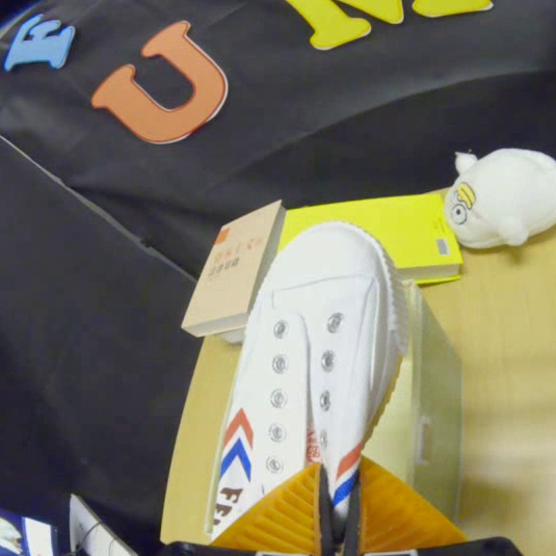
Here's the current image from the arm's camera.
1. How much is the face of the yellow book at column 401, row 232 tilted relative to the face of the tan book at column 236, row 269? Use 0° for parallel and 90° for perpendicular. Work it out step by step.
Normal (right, down, forward): x=-0.32, y=-0.59, z=-0.74
Other normal: x=-0.59, y=-0.56, z=-0.58
Result: 18 degrees
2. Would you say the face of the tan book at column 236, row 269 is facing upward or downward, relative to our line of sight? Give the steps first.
Normal (right, down, forward): x=-0.59, y=-0.56, z=-0.58
Result: up
